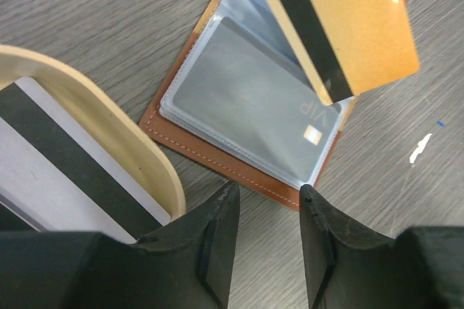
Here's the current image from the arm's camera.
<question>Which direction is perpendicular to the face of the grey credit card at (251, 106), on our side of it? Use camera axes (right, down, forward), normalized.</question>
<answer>(0.22, 0.04, -0.98)</answer>
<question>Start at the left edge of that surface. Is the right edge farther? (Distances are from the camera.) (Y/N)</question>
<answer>Y</answer>
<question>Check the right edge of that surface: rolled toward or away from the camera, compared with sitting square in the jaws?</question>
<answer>Away from the camera</answer>
